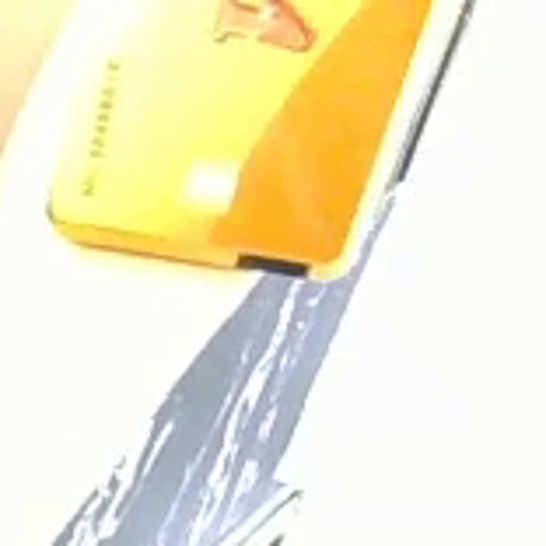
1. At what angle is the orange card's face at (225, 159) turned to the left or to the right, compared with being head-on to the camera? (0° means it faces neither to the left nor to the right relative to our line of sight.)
Left by 10 deg
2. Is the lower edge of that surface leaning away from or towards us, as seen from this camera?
Away
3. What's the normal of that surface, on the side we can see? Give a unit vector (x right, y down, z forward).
(-0.14, 0.42, -0.89)
